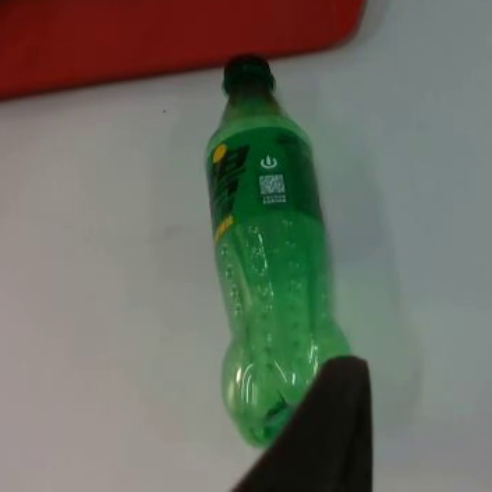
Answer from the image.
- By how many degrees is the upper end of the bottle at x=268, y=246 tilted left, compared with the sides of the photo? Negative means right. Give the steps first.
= Ends: upper x=247, y=56; lower x=289, y=442
Result: 6
